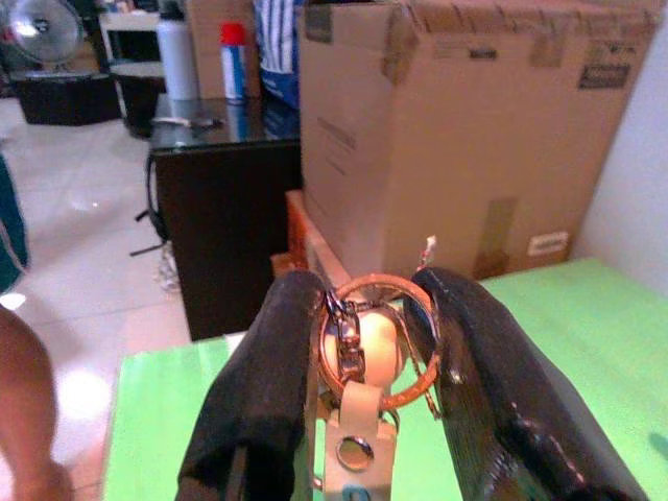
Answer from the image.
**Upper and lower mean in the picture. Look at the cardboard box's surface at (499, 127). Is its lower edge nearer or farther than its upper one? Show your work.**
Normal (right, down, forward): (0.35, 0.49, -0.80)
Result: farther

